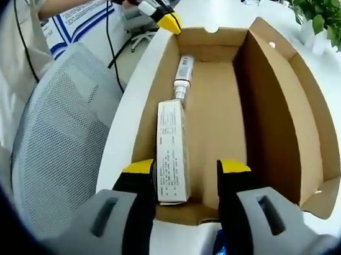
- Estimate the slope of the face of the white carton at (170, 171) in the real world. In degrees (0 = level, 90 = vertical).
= 2°
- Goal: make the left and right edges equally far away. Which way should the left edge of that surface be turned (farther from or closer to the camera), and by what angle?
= turn it 13° closer to the camera
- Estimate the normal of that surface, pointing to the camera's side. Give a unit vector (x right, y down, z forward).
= x=-0.22, y=-0.44, z=-0.87
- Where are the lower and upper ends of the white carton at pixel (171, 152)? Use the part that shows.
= (173, 204) and (170, 100)
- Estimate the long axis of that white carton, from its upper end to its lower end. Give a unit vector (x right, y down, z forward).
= x=0.01, y=0.90, z=-0.44
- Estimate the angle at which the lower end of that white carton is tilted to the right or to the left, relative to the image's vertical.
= 2° right
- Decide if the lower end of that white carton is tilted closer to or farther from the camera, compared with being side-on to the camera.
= closer
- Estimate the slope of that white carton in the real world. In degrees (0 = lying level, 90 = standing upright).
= 1°
